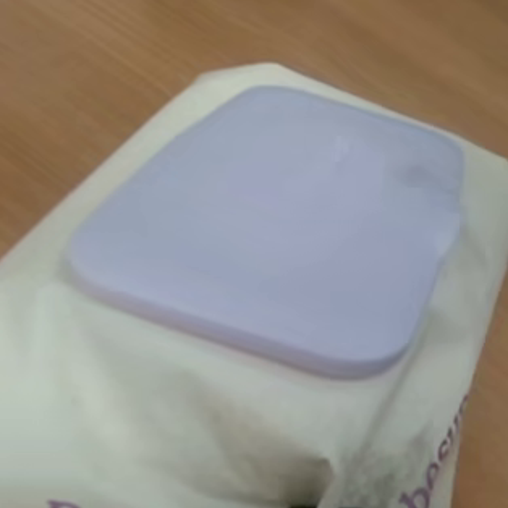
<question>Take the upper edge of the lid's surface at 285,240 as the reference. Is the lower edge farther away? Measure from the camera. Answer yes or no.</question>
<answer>no</answer>
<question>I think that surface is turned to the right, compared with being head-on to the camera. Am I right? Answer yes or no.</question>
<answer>yes</answer>
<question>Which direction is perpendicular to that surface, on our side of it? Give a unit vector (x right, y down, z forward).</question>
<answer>x=0.14, y=-0.72, z=-0.68</answer>
